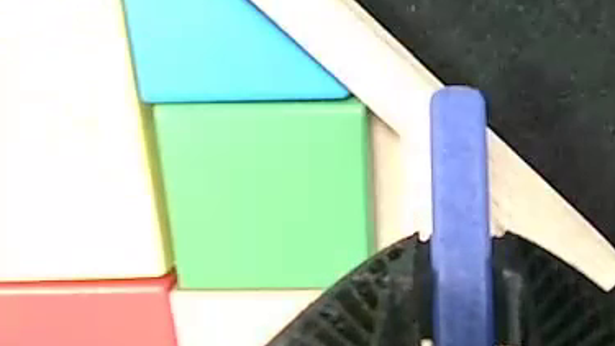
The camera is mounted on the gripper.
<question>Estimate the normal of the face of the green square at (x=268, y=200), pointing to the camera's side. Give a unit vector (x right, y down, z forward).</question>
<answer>(-0.17, 0.33, -0.93)</answer>
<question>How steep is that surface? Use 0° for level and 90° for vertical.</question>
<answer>1 deg</answer>
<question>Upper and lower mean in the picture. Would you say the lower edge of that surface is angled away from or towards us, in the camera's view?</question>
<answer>Away from us</answer>
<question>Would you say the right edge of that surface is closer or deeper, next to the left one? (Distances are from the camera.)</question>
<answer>Closer</answer>
